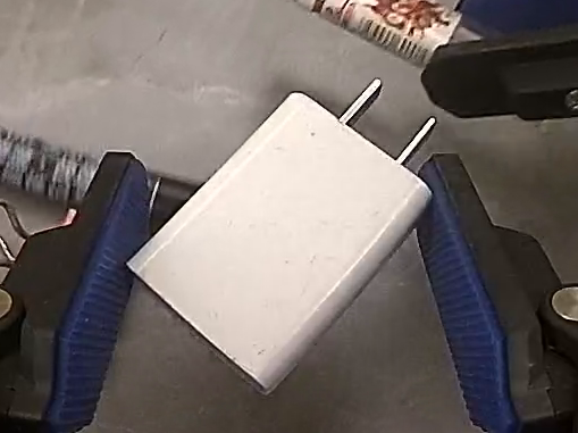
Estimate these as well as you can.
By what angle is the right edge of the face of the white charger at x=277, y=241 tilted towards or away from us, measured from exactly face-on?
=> 1° away from us.
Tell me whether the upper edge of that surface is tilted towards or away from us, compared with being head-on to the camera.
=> Away from us.
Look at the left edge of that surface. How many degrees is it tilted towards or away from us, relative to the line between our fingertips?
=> 0°.
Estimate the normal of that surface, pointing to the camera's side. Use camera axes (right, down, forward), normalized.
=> x=0.03, y=-0.29, z=-0.96
